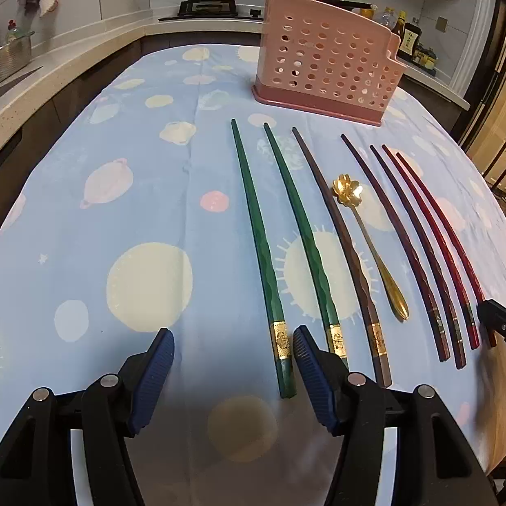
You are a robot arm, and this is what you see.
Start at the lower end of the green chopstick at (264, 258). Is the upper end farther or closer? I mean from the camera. Farther.
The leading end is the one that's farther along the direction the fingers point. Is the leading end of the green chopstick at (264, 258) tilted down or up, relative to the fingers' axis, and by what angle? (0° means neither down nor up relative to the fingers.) 47° up.
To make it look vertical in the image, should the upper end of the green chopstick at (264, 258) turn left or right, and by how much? Turn it 12° right.
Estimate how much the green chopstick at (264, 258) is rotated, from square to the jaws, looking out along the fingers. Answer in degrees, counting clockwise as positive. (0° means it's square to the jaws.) -9
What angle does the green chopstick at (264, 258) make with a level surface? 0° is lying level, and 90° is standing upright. 0°.
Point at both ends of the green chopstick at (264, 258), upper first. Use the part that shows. (232, 119) and (289, 397)
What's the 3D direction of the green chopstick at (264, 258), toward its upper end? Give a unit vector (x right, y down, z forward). x=-0.16, y=-0.86, z=0.49
